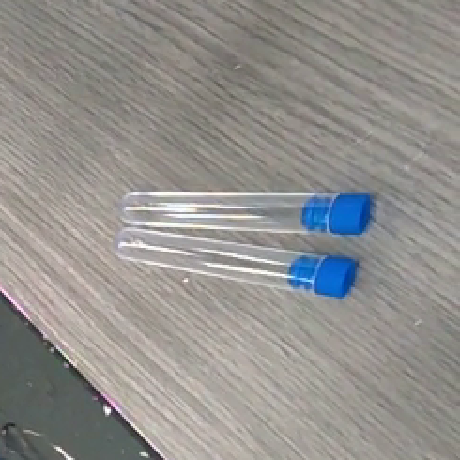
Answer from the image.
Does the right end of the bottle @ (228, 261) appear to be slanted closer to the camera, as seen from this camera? Yep
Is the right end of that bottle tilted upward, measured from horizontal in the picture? Nope
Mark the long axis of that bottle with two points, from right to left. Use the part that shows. (354, 281) and (116, 242)
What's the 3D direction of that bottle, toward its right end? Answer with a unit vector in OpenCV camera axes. (0.87, 0.17, -0.46)
